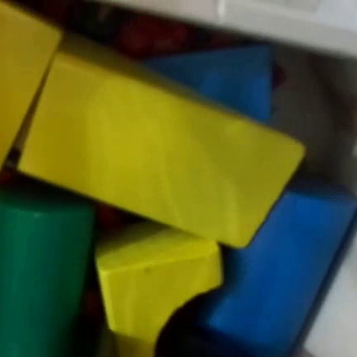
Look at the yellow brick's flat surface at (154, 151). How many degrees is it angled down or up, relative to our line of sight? Down by 14 deg
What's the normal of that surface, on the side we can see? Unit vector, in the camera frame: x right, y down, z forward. [0.11, 0.28, -0.95]
